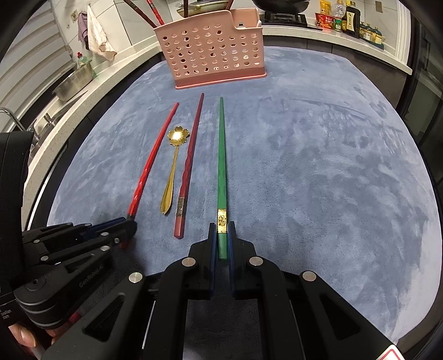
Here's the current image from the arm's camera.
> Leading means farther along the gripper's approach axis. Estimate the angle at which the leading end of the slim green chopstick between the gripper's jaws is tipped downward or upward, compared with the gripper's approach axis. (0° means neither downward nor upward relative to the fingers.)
Up by 38 degrees
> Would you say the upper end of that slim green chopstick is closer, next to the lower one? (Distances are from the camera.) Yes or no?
No
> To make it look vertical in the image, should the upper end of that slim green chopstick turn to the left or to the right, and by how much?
0 degrees
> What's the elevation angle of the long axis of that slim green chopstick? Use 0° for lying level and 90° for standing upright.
6 degrees
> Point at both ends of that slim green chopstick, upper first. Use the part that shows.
(222,97) and (221,260)
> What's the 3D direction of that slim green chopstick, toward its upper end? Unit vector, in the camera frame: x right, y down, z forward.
x=0.00, y=-0.78, z=0.63
